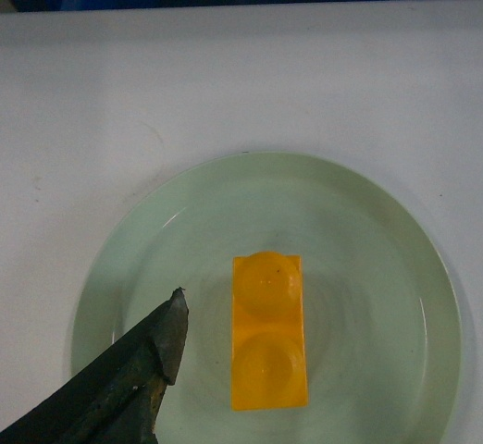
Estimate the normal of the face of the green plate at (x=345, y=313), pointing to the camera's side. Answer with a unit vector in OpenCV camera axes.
x=-0.10, y=-0.36, z=-0.93
